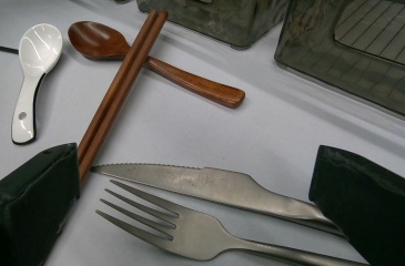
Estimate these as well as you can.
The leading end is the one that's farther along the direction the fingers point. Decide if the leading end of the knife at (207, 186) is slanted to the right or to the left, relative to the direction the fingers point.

left

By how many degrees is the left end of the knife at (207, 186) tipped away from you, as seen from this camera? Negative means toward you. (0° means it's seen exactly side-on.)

7

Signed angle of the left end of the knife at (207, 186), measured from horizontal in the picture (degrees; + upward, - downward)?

13

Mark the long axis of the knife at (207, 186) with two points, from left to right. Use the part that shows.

(93, 161) and (345, 217)

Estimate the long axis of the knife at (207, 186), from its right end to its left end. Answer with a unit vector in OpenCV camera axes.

(-0.97, -0.16, 0.16)

